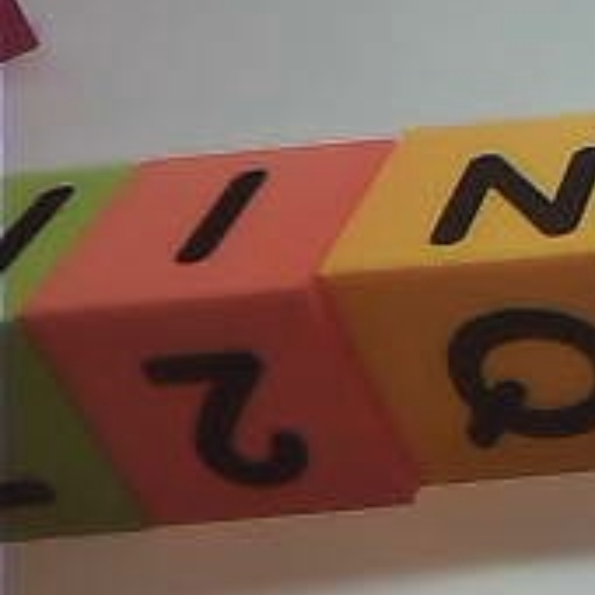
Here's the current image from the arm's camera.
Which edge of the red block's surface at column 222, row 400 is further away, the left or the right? Left
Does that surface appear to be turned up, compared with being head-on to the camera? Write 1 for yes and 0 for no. 0
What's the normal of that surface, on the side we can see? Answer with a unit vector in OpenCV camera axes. [-0.29, 0.57, -0.77]
